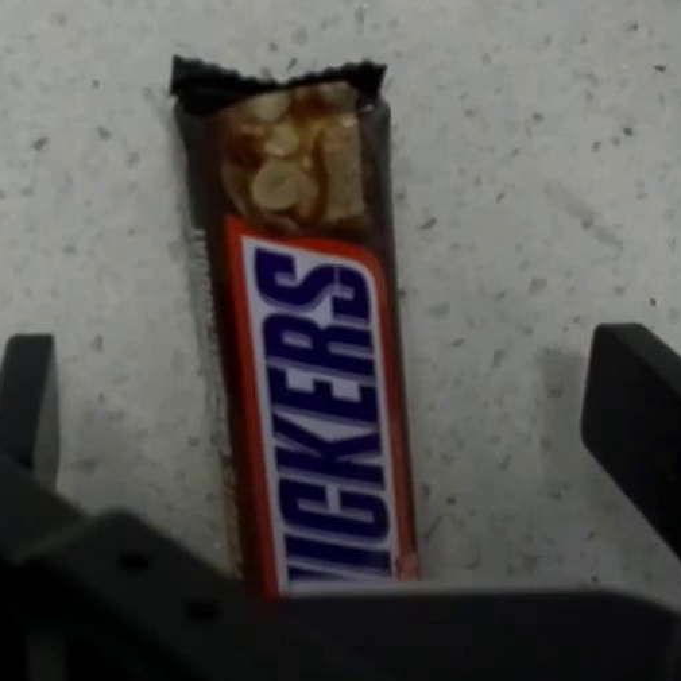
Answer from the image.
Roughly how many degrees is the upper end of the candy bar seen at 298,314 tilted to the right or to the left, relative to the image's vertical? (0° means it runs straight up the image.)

6° left.

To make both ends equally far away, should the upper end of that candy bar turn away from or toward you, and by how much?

Turn it 13° away from me.

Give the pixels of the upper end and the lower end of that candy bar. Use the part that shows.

270,45 and 326,594

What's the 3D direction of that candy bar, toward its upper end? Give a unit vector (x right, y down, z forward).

x=-0.08, y=-0.97, z=-0.24

